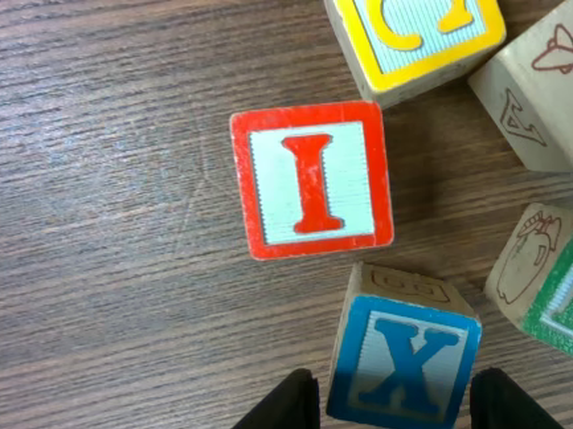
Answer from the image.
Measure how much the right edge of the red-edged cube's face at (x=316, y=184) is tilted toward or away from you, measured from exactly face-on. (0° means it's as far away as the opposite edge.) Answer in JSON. {"direction": "toward", "degrees": 6}
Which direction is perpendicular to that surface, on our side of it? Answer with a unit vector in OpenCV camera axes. (-0.16, 0.13, -0.98)
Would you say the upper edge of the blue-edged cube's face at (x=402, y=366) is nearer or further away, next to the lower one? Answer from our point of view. Nearer.
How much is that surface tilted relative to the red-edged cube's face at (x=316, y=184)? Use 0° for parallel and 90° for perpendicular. 2°.
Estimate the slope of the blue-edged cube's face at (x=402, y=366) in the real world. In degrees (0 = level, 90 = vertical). 1°.
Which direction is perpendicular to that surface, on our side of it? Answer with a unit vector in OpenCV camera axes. (-0.17, 0.09, -0.98)
